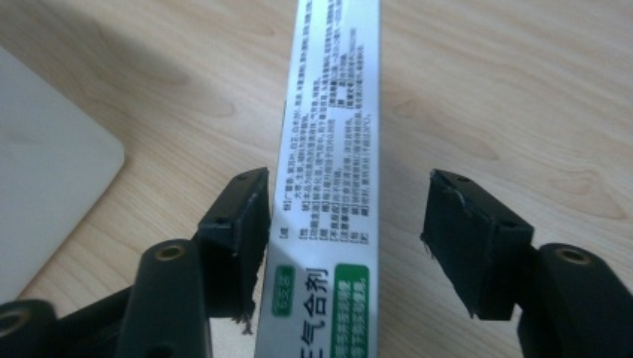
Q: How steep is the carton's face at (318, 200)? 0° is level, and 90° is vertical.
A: 0 degrees
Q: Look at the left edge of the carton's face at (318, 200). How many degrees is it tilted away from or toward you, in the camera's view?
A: away from me by 3 degrees
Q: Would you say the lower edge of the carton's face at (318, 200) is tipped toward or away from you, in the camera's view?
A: toward me
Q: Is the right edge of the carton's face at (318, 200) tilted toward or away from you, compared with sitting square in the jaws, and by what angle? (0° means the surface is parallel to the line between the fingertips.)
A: toward me by 3 degrees
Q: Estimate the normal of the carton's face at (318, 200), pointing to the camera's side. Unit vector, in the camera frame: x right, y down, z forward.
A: [-0.05, -0.35, -0.94]
